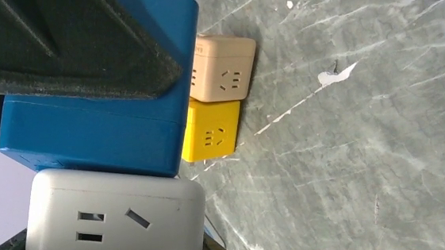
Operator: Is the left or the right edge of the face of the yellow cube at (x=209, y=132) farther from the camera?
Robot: the right edge
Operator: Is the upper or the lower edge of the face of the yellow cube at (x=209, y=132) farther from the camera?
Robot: the lower edge
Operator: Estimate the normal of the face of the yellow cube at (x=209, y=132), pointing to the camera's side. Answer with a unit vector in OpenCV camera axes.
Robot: (0.58, 0.28, -0.77)
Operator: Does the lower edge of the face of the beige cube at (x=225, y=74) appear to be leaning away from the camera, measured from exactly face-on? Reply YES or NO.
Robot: YES
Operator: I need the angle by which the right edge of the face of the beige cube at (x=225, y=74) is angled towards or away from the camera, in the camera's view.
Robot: 37° away from the camera
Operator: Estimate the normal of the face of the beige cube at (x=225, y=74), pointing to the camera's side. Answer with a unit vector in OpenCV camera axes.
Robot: (0.58, 0.31, -0.75)
